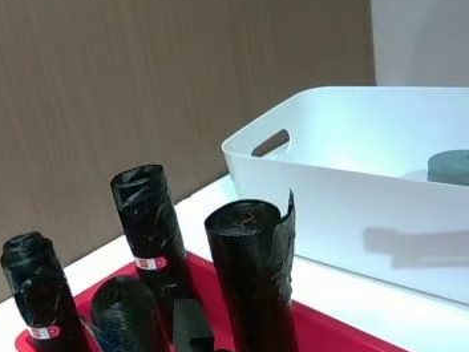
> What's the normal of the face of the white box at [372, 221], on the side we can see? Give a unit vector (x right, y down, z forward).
[-0.58, 0.50, -0.64]
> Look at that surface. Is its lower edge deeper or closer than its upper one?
Deeper
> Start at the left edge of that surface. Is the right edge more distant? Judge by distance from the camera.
No
